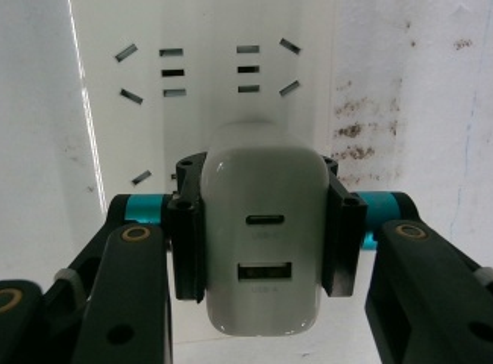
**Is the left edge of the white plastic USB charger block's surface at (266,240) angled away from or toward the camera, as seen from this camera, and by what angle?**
Toward by 9°.

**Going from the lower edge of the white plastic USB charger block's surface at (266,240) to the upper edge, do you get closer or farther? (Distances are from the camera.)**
Closer.

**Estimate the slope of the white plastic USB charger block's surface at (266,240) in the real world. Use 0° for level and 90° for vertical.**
8°.

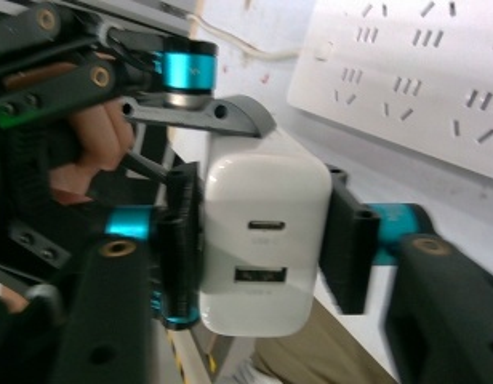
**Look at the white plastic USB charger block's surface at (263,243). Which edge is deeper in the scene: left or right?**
Right.

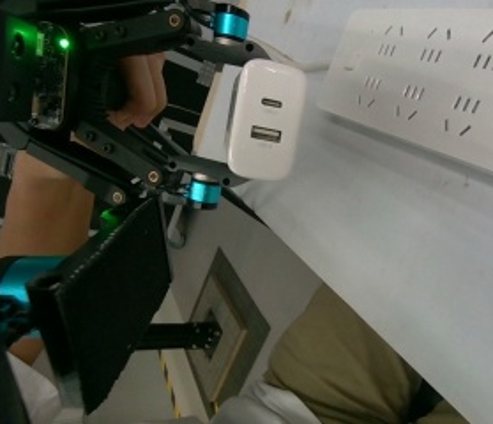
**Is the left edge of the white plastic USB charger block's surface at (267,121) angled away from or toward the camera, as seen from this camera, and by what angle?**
Toward by 3°.

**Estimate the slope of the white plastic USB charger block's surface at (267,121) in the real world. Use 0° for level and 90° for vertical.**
64°.

